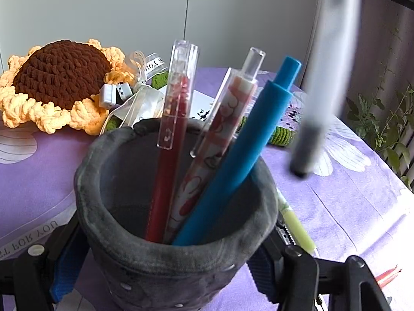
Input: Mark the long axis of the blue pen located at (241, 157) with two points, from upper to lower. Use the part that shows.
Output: (294, 58) and (179, 249)
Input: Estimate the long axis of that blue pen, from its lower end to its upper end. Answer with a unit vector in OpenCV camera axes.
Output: [0.46, -0.82, -0.34]
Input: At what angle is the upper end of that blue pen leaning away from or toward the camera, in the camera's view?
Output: 20° toward
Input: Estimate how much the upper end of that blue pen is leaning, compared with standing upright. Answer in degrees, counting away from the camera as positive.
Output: 20
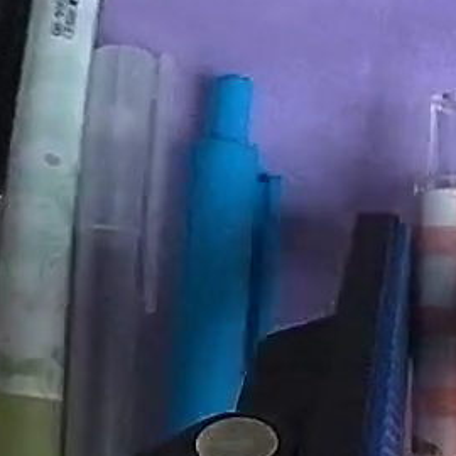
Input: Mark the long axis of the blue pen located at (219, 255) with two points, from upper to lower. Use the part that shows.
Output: (234, 73) and (209, 436)
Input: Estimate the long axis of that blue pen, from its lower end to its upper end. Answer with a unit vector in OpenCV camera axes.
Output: [0.08, -0.97, 0.23]
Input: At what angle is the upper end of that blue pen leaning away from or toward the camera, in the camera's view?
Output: 12° away
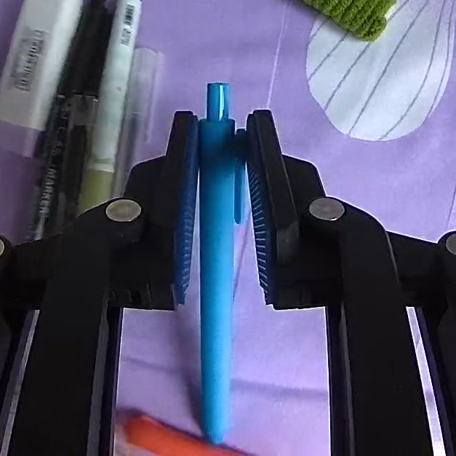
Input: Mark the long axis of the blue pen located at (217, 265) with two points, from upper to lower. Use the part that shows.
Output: (220, 82) and (213, 442)
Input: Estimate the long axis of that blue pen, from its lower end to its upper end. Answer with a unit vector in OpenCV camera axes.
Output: [0.02, -0.95, -0.31]
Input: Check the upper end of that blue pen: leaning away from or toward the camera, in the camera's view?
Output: toward
